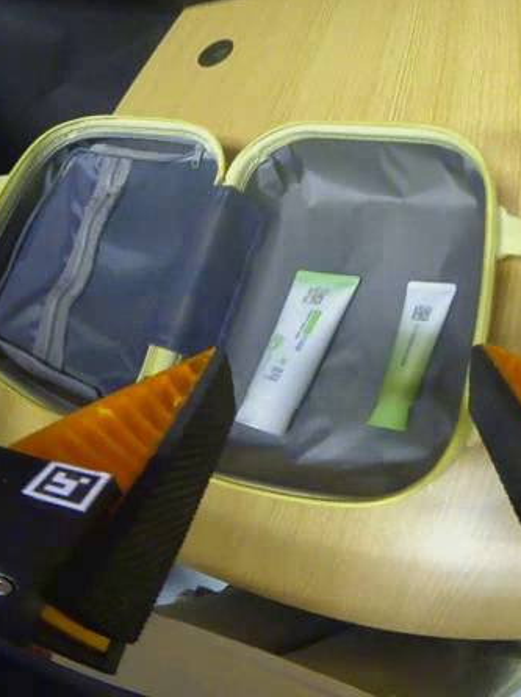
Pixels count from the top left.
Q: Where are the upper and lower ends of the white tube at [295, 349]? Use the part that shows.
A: [331, 267] and [258, 429]
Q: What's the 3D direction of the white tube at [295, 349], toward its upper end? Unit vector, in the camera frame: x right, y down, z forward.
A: (0.38, -0.92, 0.10)
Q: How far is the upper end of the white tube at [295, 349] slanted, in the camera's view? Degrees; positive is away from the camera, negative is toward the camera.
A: 7
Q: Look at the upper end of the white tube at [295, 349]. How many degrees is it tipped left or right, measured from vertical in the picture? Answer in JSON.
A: {"direction": "right", "degrees": 24}
